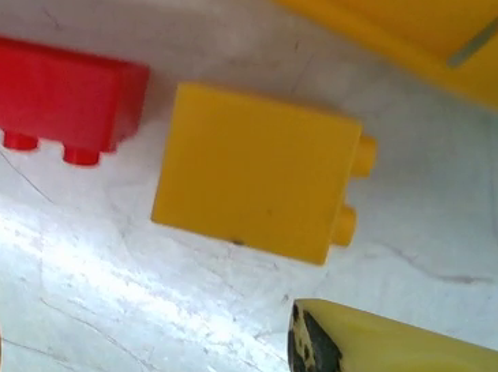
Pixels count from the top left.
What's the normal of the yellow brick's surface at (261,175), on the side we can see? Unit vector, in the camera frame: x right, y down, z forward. x=-0.02, y=0.23, z=-0.97
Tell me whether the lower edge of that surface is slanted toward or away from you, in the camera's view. away
